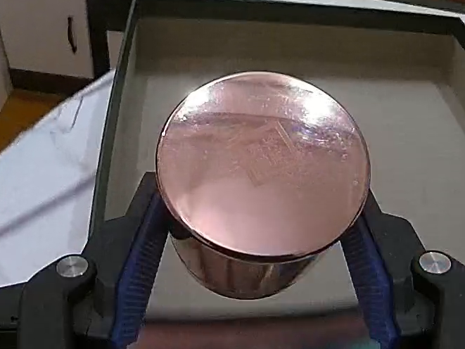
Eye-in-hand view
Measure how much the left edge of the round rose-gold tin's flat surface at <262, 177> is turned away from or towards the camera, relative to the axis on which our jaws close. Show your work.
Normal (right, down, forward): x=0.05, y=-0.36, z=-0.93
Line between the fingertips: x=1.00, y=0.01, z=-0.02
Result: Towards by 4°
